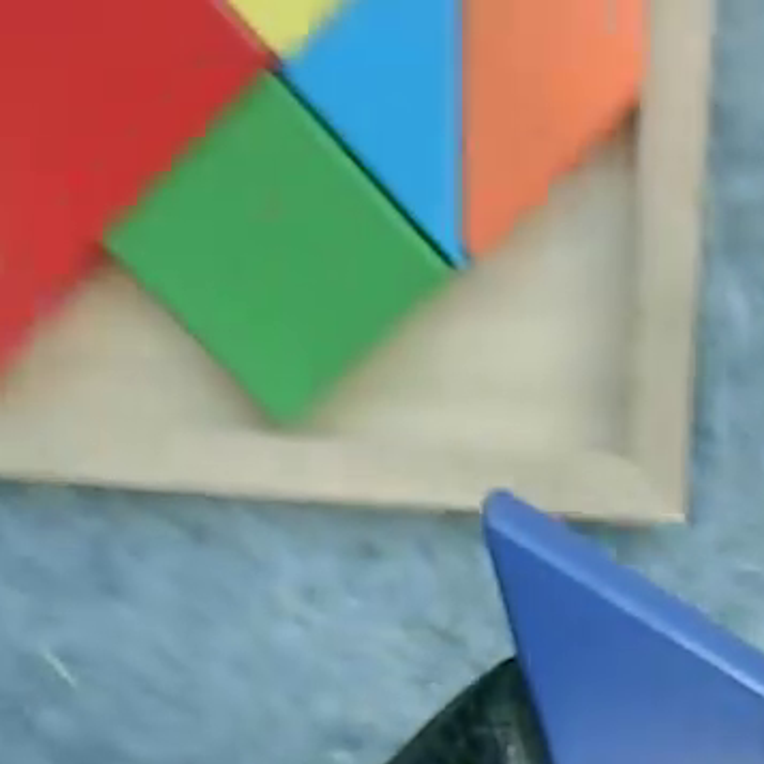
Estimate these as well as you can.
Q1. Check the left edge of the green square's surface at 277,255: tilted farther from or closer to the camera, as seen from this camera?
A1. Farther

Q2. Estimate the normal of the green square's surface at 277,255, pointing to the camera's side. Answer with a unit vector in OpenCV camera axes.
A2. [-0.29, 0.11, -0.95]

